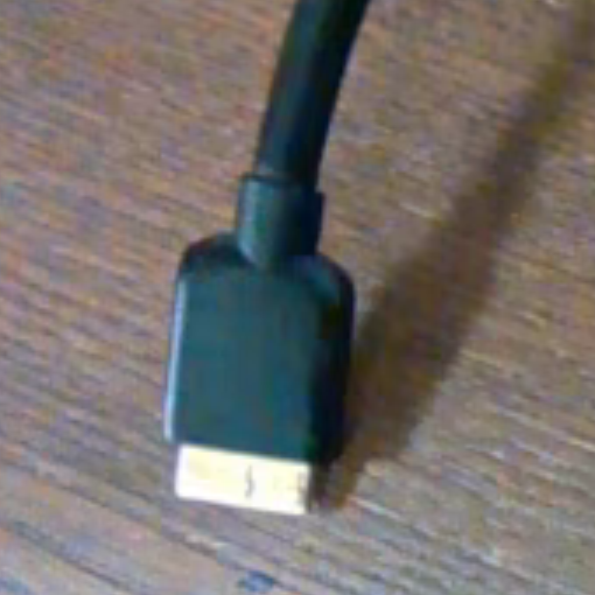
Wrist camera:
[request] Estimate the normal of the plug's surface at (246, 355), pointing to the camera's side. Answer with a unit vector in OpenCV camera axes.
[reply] (-0.44, -0.02, -0.90)
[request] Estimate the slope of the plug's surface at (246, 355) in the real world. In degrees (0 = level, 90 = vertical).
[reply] 25 deg
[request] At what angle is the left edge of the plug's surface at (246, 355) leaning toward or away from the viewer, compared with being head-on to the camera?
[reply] 28 deg away from the viewer
